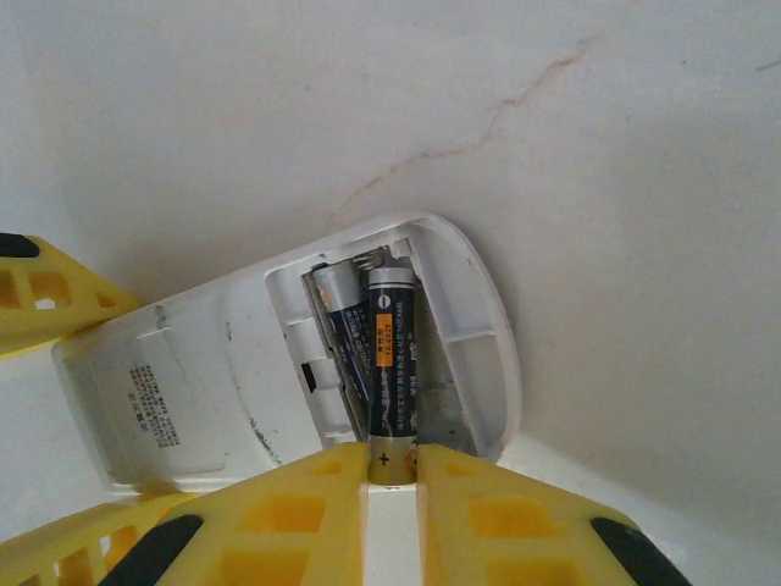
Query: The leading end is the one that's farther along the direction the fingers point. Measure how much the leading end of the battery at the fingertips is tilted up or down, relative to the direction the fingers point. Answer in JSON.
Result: {"direction": "up", "degrees": 60}
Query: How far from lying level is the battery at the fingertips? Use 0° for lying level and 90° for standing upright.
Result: 15°
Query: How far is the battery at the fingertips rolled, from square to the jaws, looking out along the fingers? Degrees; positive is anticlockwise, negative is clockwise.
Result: 0
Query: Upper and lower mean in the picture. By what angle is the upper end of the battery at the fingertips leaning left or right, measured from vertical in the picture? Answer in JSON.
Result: {"direction": "none", "degrees": 0}
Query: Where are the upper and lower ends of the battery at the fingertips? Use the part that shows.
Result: (394, 267) and (393, 485)
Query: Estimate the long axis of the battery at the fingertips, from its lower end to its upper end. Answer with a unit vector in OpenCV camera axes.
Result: [0.01, -1.00, 0.06]
